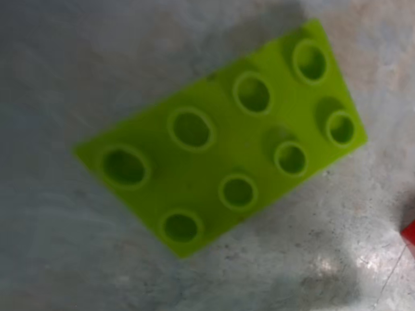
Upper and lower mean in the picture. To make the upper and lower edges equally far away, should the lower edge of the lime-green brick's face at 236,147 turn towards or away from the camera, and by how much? turn it towards the camera by 3°
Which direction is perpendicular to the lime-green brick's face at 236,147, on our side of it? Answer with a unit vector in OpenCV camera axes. (-0.12, 0.08, -0.99)
